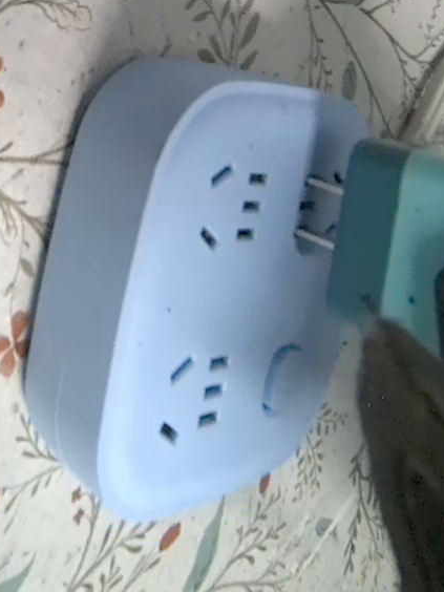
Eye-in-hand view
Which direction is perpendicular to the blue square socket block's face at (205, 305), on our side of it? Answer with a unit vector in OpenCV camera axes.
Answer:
[0.73, 0.39, -0.56]
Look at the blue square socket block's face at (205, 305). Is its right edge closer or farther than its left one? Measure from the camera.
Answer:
Farther
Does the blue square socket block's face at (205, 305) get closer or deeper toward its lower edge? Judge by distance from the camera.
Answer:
Deeper
